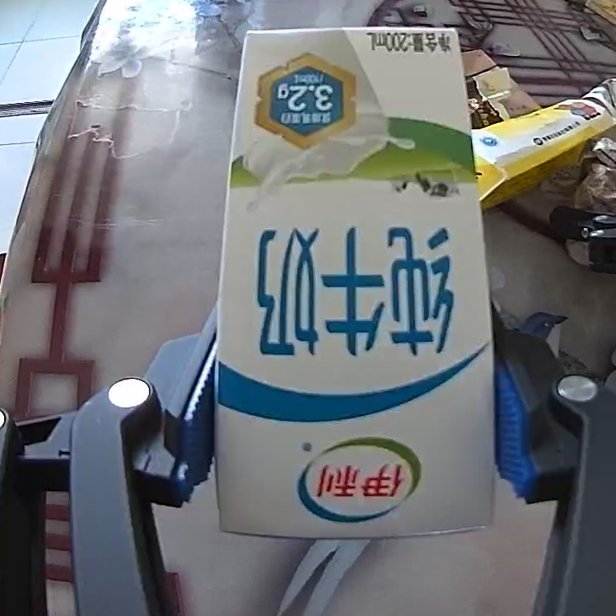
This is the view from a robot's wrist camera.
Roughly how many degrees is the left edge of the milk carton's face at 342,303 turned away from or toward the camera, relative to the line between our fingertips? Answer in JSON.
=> {"direction": "none", "degrees": 0}
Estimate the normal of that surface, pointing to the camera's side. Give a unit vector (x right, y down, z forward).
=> x=-0.07, y=-0.10, z=-0.99
